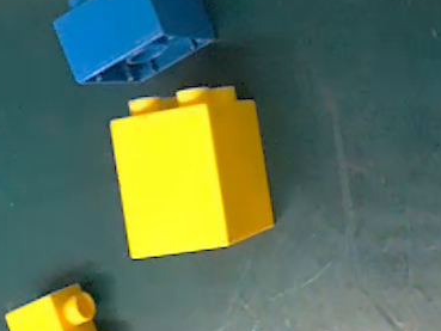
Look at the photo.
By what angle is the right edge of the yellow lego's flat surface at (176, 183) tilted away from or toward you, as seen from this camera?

28° toward.

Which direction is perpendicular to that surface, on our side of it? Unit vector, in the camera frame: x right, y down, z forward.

x=-0.43, y=0.08, z=-0.90

